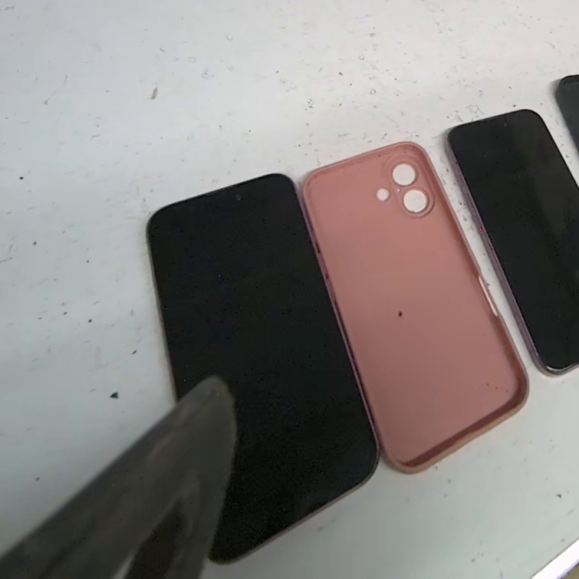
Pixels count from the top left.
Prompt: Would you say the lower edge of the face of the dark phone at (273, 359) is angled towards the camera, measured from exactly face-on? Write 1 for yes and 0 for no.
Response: 1

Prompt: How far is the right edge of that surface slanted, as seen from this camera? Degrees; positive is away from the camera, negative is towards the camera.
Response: -4

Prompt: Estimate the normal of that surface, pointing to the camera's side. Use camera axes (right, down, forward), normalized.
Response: x=-0.05, y=-0.31, z=-0.95

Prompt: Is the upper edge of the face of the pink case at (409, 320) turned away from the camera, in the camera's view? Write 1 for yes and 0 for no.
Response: 1

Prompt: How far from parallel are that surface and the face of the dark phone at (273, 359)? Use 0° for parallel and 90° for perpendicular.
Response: 2 degrees

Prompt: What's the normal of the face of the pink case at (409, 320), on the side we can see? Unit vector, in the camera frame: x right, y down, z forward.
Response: x=-0.07, y=-0.33, z=-0.94

